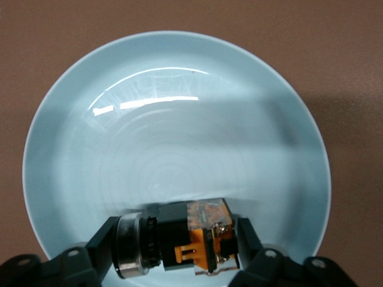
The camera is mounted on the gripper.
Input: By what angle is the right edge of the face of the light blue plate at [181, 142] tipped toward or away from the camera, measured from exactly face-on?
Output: toward by 9 degrees
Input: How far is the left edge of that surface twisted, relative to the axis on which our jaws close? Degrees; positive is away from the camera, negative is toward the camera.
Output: 5
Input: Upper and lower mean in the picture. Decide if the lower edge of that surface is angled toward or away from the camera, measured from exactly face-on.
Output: away
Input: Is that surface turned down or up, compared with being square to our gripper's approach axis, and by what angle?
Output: down by 4 degrees
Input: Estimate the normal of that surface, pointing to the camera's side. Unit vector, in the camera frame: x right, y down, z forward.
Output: (-0.10, 0.15, -0.98)
